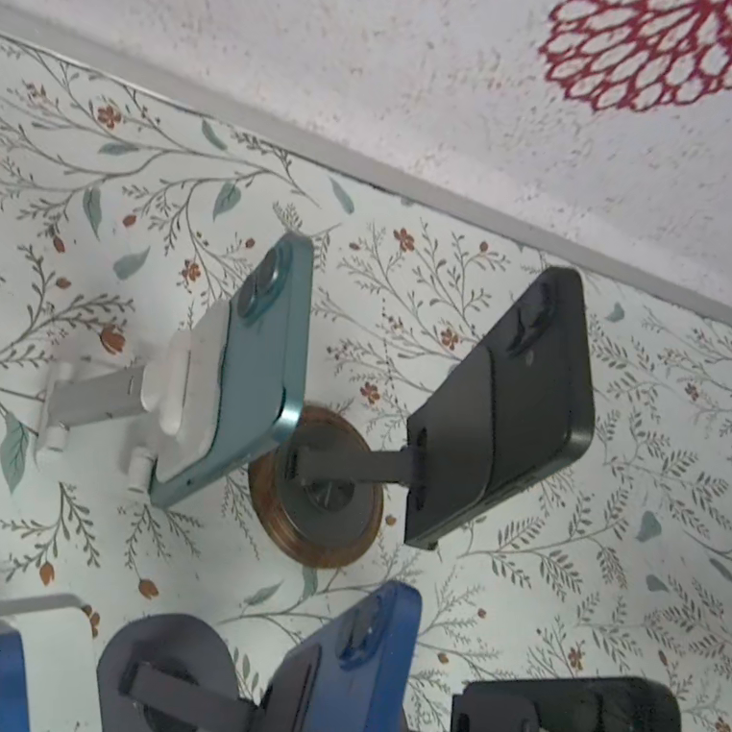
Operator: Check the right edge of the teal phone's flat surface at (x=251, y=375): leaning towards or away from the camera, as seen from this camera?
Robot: towards the camera
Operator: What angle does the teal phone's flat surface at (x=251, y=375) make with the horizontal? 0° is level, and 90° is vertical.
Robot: 85°
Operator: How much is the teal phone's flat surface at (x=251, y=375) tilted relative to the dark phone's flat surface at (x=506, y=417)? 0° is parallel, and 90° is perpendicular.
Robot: 18°
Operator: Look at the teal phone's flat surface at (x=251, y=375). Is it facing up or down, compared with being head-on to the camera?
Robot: up
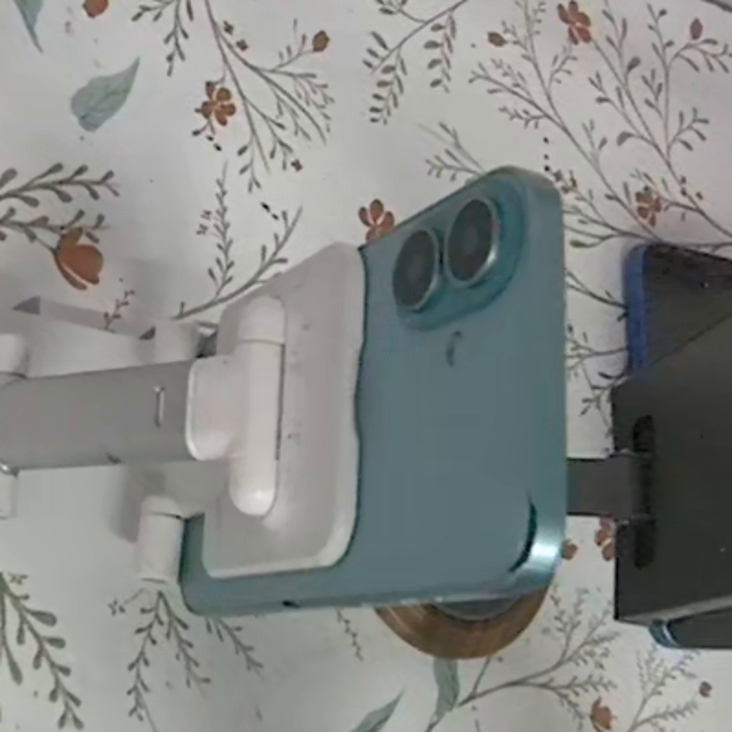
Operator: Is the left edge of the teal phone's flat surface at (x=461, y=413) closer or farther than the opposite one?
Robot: farther
